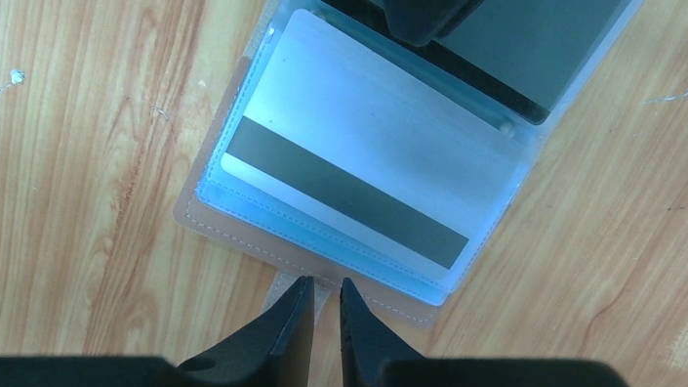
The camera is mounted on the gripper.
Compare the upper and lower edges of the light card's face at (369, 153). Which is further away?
Lower

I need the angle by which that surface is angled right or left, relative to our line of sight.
Right by 6°

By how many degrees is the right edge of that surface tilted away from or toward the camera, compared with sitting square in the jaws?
Away by 3°

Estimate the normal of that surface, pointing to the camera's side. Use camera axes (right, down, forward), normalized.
x=0.05, y=0.24, z=-0.97

